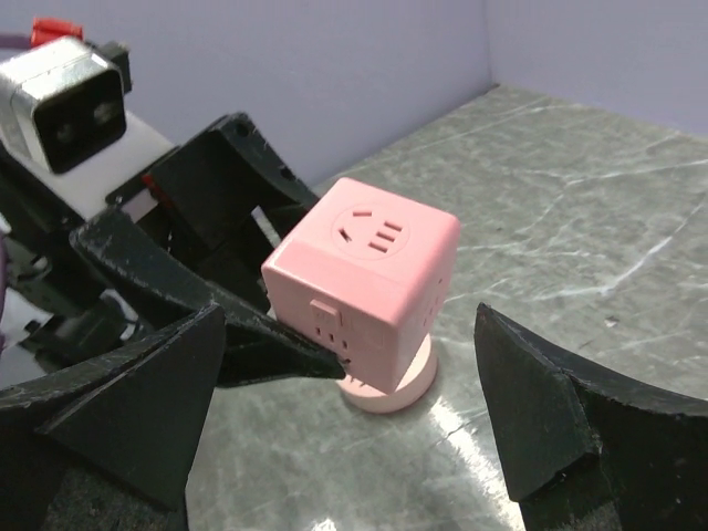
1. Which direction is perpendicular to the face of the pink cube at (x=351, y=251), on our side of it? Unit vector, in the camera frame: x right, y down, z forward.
(-0.05, -0.63, -0.78)
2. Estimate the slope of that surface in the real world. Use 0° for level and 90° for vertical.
19°
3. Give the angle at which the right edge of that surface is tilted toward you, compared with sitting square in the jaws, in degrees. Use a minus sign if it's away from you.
2
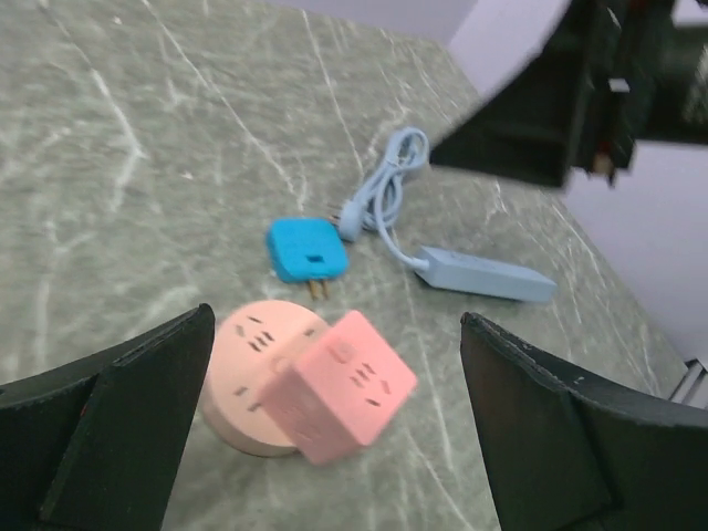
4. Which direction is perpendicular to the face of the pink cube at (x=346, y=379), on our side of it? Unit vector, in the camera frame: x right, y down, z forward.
(0.48, -0.52, -0.71)
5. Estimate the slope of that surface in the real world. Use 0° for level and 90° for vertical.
0°
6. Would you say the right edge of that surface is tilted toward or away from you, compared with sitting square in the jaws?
away
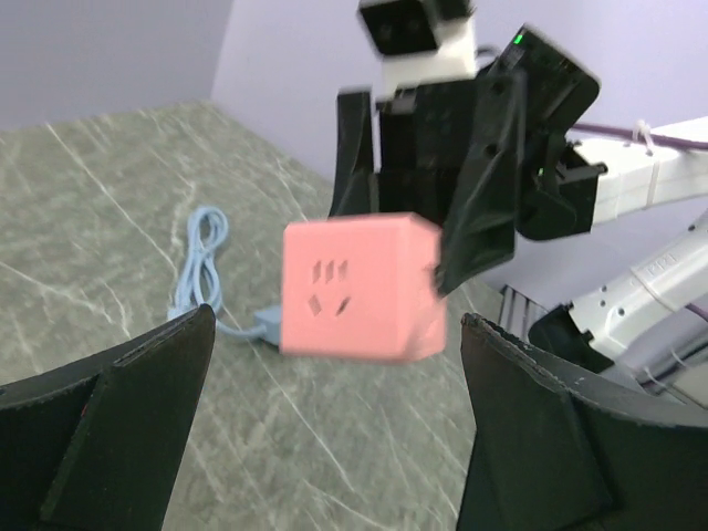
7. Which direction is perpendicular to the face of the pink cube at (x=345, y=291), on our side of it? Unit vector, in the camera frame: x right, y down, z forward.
(-0.44, -0.05, -0.90)
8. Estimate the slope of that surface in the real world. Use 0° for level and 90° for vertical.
70°
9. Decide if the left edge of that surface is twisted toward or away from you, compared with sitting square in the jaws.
away
